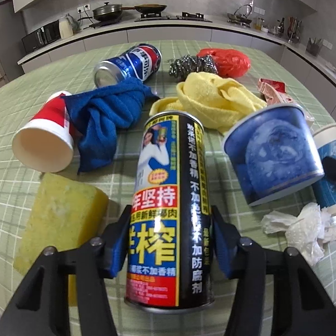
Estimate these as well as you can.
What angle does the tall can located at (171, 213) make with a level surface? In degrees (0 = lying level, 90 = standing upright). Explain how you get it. Ends: upper (171, 111); lower (170, 313)
Axis, lower to upper (right, down, forward): (0.01, -0.88, 0.48)
Up: (-0.01, -0.54, -0.84)
Result: 4 deg
